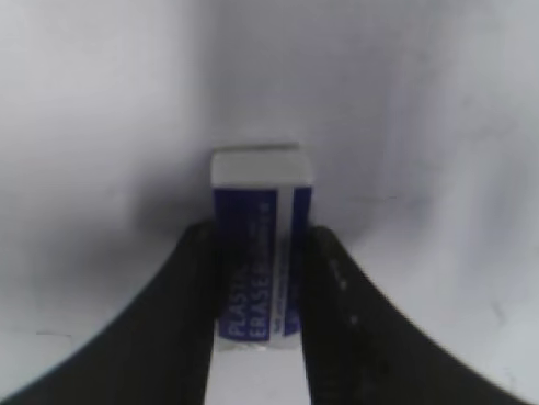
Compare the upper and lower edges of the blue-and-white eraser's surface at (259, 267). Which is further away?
lower
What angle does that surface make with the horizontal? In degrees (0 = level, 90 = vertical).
8°
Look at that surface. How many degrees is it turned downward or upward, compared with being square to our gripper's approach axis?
3° down
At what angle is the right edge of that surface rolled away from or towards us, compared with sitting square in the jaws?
1° away
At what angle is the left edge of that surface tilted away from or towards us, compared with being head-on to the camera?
2° towards
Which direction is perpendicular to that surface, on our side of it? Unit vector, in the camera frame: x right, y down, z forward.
(0.05, 0.55, -0.84)
